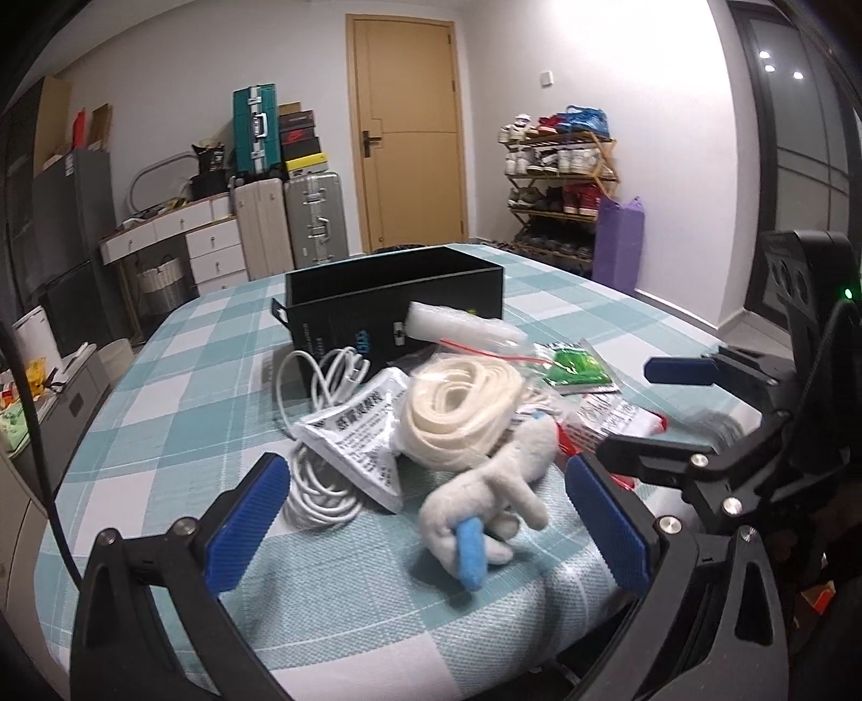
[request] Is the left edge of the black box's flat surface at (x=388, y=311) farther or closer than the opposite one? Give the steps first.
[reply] Normal (right, down, forward): x=0.40, y=0.40, z=-0.82
Result: closer
